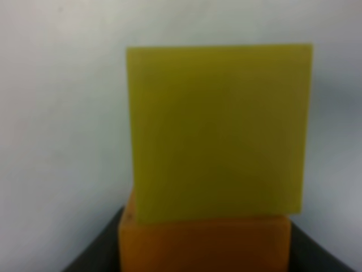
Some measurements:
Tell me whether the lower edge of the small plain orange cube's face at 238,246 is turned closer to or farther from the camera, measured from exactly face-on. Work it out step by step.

Normal (right, down, forward): (0.13, 0.28, -0.95)
Result: Farther from the camera

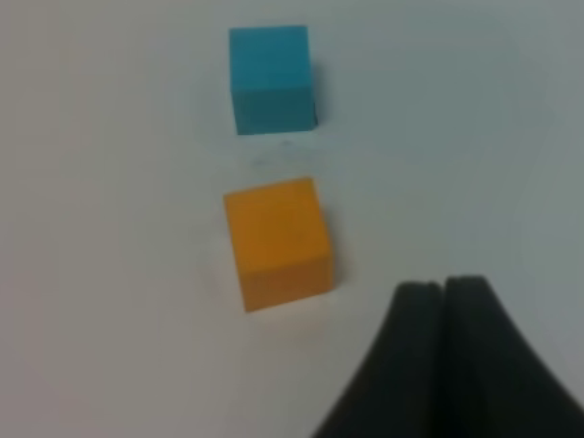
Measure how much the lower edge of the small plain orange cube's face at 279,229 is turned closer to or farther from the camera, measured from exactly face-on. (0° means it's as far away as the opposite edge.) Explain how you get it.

Normal (right, down, forward): (-0.01, -0.48, -0.88)
Result: 28° closer to the camera

